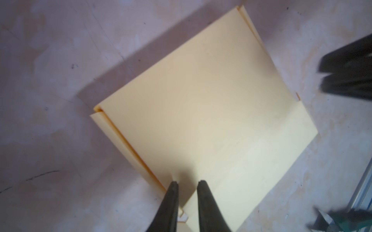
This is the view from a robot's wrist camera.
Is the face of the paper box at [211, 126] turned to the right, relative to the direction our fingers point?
Yes
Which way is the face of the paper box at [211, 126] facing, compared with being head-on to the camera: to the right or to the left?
To the right
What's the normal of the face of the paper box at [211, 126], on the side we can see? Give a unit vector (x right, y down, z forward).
[0.23, -0.02, -0.97]
